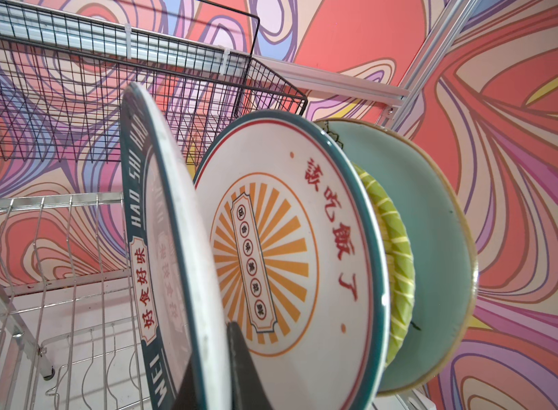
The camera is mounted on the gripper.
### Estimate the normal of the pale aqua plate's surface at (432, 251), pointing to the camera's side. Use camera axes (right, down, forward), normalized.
(-0.75, -0.06, -0.66)

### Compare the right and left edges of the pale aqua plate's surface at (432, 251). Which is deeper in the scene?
left

